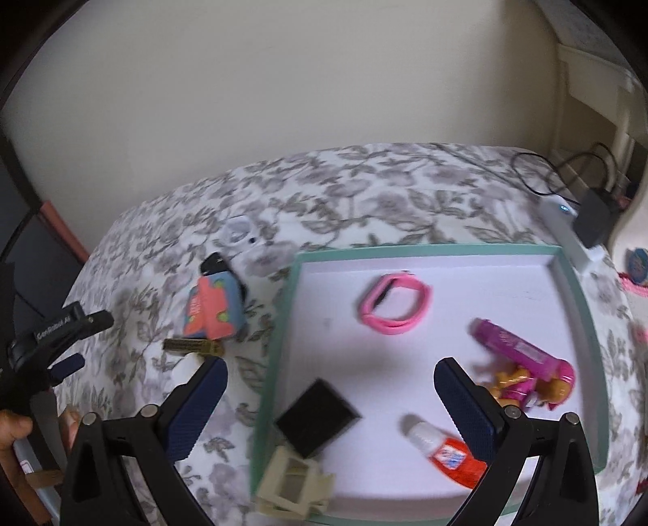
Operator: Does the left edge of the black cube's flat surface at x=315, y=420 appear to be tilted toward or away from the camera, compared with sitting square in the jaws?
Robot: away from the camera
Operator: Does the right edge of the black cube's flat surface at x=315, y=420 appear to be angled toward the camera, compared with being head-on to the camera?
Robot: yes
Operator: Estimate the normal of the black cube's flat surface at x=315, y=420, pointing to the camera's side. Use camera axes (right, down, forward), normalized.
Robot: (-0.30, -0.58, -0.76)
